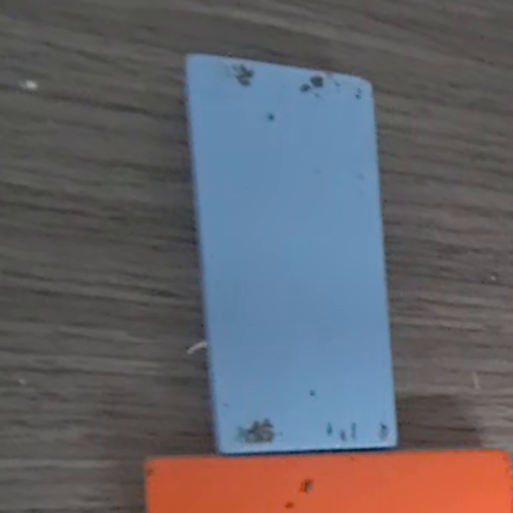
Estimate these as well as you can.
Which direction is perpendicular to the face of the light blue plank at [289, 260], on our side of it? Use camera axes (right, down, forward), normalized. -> (0.06, -0.19, -0.98)
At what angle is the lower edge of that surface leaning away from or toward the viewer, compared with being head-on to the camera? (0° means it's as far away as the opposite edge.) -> toward the viewer by 11°
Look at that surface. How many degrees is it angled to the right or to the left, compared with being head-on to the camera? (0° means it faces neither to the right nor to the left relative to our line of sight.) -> to the right by 5°
